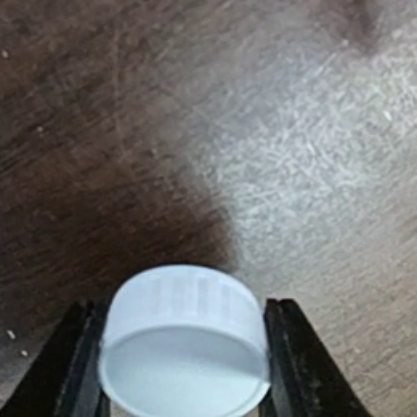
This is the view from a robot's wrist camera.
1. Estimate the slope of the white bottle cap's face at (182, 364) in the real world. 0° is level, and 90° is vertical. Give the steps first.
Normal (right, down, forward): [0.02, 0.48, -0.88]
Up: [0.22, 0.40, -0.89]
Result: 12°
